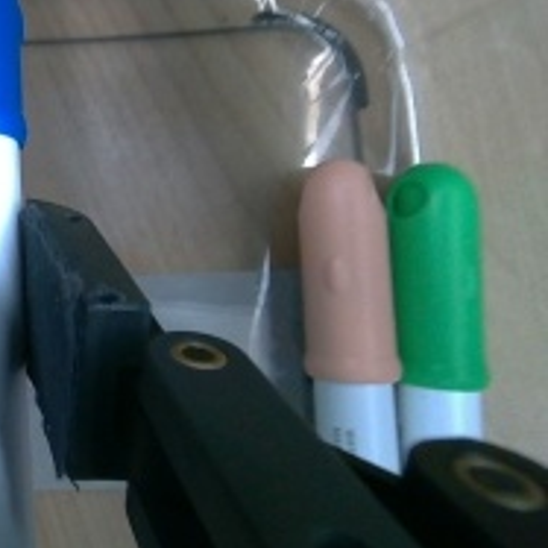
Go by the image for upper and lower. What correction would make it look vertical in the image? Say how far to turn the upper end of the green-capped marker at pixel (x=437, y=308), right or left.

Turn it 2 deg right.

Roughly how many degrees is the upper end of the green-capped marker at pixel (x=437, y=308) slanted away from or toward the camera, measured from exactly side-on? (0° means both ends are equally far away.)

2 deg toward.

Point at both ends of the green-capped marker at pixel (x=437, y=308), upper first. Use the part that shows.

(x=432, y=164) and (x=442, y=459)

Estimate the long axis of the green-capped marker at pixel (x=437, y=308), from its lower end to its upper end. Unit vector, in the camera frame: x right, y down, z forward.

[0.01, -1.00, 0.00]

